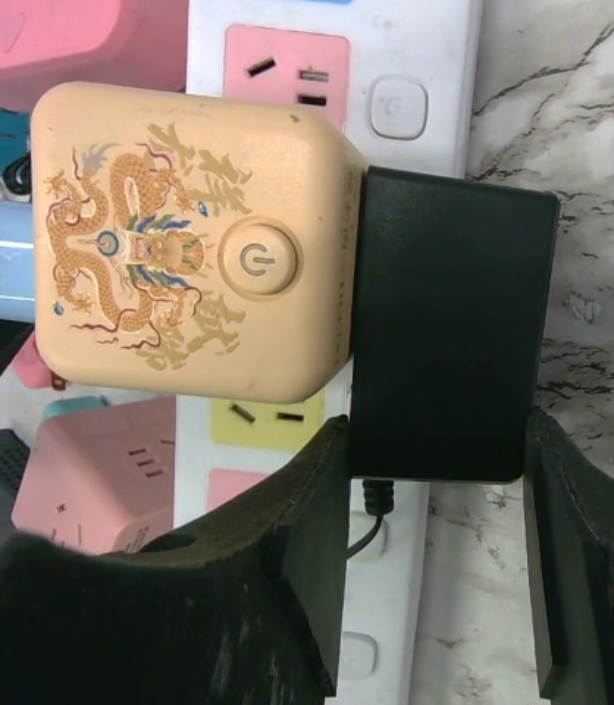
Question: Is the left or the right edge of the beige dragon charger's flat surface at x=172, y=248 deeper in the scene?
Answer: Left

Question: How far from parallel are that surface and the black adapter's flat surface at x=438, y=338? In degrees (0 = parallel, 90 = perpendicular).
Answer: 8 degrees

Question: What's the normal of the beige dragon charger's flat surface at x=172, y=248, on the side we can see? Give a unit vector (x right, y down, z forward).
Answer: x=-0.23, y=0.14, z=-0.96

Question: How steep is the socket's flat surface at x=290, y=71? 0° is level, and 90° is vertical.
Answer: 29 degrees

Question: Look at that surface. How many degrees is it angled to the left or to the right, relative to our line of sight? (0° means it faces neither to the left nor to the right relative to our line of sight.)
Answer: 17 degrees left

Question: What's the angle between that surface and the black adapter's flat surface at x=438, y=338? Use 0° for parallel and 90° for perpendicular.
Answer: 7 degrees

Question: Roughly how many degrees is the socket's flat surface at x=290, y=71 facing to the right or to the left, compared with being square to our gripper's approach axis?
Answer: 1 degree right

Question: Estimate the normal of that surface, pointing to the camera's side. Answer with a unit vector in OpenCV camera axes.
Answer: x=-0.27, y=0.19, z=-0.94

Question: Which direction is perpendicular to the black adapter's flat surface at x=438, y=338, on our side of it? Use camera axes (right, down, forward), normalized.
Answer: x=-0.16, y=0.24, z=-0.96

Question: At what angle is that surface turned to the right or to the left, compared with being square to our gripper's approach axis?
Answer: 9 degrees right

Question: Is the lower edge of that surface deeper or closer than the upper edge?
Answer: Deeper

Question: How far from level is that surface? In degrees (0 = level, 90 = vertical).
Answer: 36 degrees

